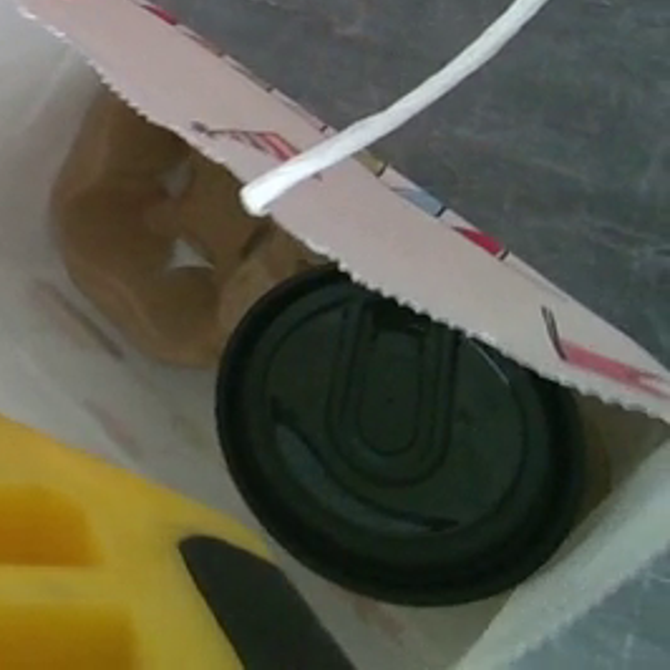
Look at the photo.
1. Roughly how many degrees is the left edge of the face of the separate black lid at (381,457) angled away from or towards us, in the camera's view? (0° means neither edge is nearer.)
away by 4 deg
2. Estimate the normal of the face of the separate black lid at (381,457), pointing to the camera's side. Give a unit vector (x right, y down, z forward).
(-0.11, -0.15, -0.98)
